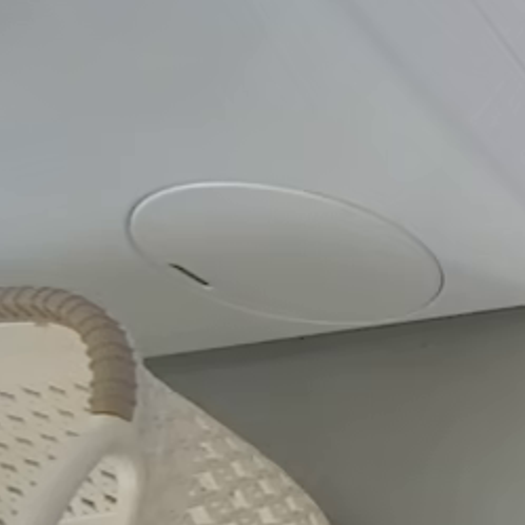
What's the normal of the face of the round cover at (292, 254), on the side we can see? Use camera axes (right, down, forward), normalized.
x=-0.24, y=0.86, z=-0.45
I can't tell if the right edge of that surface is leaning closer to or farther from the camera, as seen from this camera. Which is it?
Closer
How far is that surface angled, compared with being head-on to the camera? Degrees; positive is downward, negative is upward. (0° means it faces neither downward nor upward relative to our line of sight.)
62
